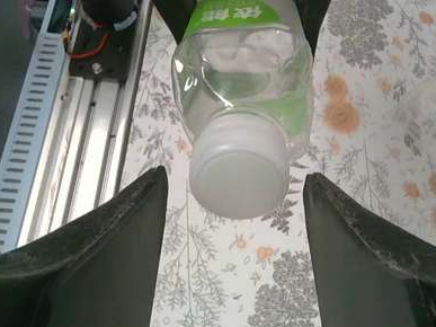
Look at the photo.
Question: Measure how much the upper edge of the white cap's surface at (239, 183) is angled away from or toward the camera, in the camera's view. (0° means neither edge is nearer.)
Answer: 41° toward the camera

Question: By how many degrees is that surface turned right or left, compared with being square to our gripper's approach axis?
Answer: 3° right

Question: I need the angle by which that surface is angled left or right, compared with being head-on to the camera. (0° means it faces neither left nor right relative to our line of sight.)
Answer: 3° right

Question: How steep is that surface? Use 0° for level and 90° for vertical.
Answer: 58°

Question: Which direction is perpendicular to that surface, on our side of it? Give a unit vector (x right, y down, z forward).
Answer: [0.01, 0.62, -0.79]

